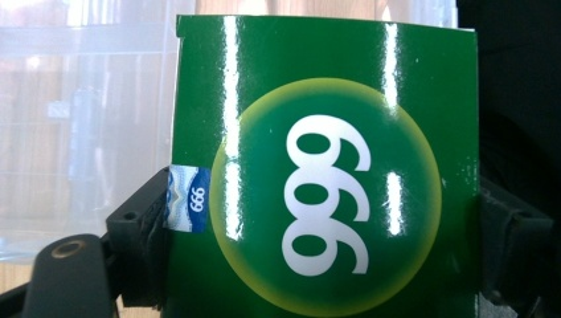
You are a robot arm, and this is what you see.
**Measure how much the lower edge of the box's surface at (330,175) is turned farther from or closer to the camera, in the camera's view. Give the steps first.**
Normal (right, down, forward): (-0.02, -0.05, -1.00)
Result: 0°

